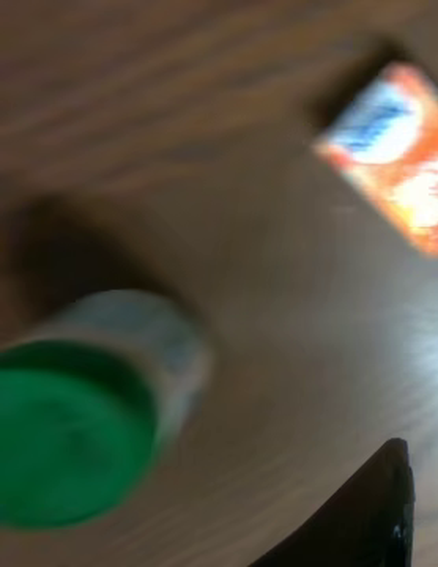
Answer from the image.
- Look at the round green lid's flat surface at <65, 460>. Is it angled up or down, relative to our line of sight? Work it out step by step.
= Normal (right, down, forward): x=-0.25, y=0.27, z=-0.93
Result: down
